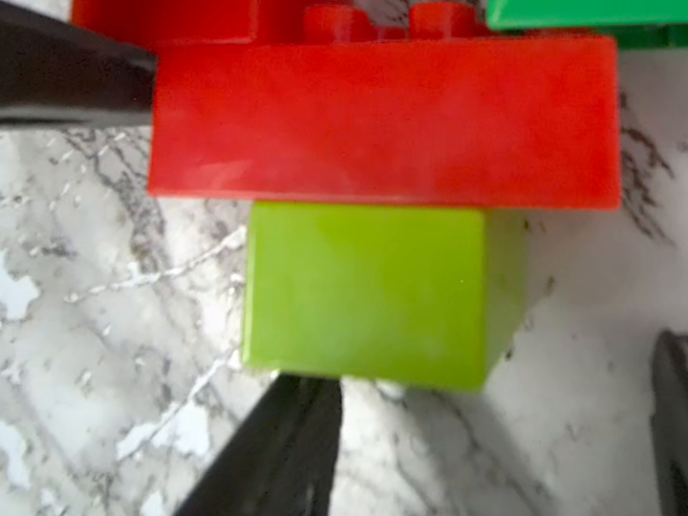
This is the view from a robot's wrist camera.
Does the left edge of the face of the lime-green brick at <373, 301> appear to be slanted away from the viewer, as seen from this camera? yes
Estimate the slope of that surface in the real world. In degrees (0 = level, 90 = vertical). 3 deg
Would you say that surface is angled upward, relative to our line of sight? no
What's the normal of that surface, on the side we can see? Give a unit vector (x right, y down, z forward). [-0.38, 0.21, -0.90]
